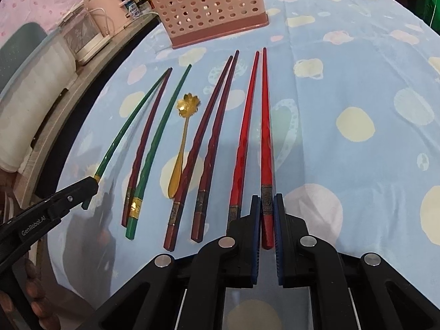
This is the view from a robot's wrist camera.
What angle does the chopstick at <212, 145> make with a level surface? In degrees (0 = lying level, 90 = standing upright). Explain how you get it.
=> Ends: upper <238, 50>; lower <196, 242>
Axis, lower to upper (right, down, forward): [0.15, -0.88, 0.45]
Up: [-0.38, -0.47, -0.80]
Result: 0 degrees.
